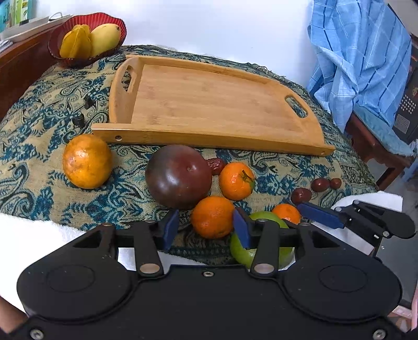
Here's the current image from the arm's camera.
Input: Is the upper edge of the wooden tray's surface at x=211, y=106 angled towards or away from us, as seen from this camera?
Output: Away.
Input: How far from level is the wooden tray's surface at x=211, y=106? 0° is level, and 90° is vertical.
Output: 3 degrees.
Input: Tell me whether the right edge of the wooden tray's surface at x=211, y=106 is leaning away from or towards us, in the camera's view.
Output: Away.
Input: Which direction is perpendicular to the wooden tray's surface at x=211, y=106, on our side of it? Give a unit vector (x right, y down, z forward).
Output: [0.26, -0.63, -0.74]
